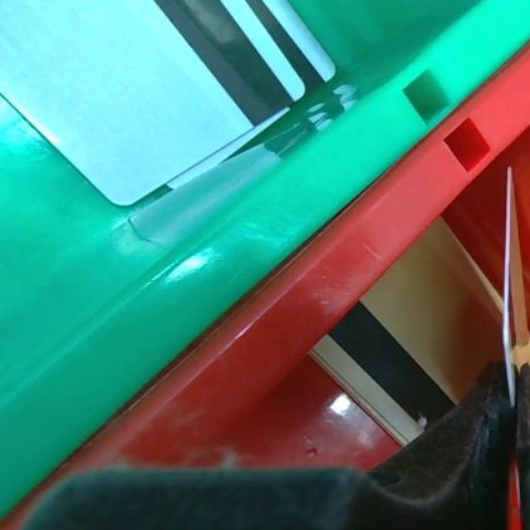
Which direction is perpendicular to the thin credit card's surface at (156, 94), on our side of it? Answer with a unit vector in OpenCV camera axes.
[0.22, 0.04, -0.98]
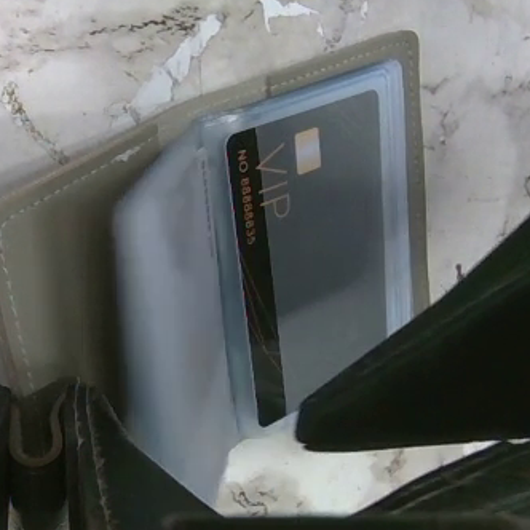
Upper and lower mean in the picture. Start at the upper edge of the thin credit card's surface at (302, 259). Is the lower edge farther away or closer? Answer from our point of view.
farther away
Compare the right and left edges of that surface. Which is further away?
right
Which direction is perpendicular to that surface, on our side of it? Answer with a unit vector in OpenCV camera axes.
[0.65, 0.19, -0.73]
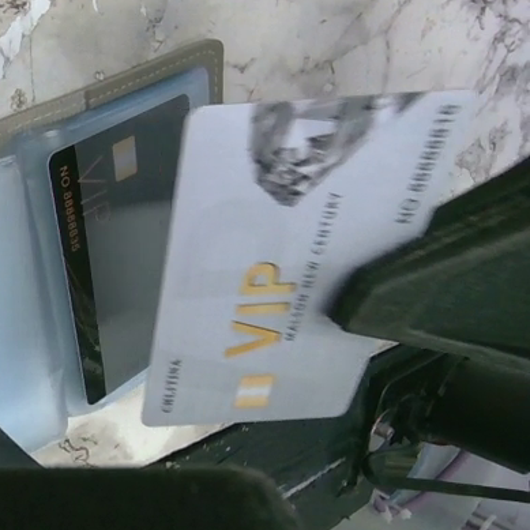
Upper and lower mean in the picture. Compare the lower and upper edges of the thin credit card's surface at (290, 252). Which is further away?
lower
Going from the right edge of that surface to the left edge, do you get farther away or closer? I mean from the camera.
closer
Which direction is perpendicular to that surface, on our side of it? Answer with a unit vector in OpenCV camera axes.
[0.41, 0.49, -0.77]
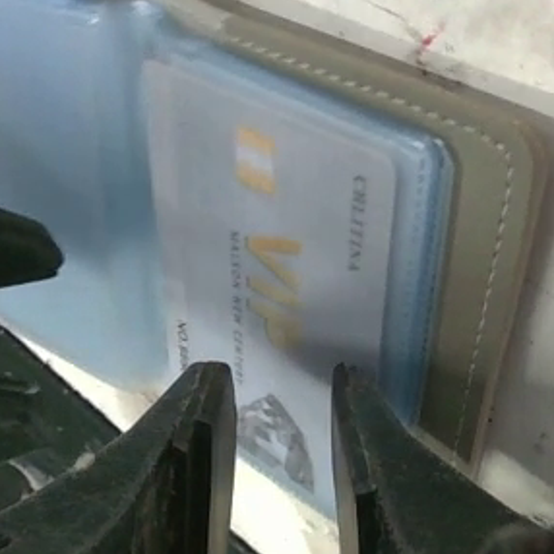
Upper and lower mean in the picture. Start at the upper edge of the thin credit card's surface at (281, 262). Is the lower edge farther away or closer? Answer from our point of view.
farther away
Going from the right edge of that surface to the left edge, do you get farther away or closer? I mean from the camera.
farther away
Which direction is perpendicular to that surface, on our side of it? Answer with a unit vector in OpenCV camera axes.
[-0.67, 0.40, -0.62]
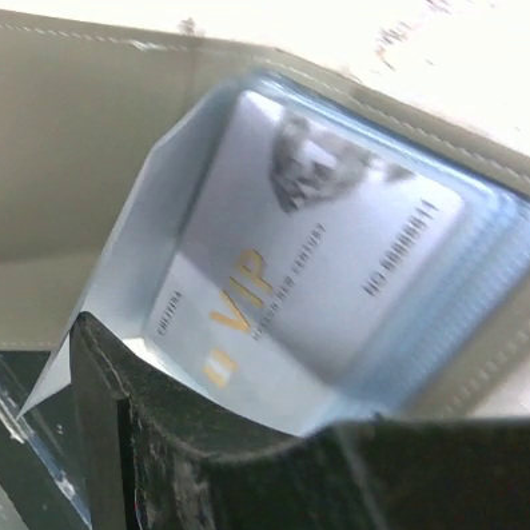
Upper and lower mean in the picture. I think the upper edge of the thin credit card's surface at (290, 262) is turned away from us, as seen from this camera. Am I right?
no
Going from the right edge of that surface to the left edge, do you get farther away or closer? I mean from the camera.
farther away
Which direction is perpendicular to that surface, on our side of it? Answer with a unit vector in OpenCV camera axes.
[-0.34, 0.29, -0.90]
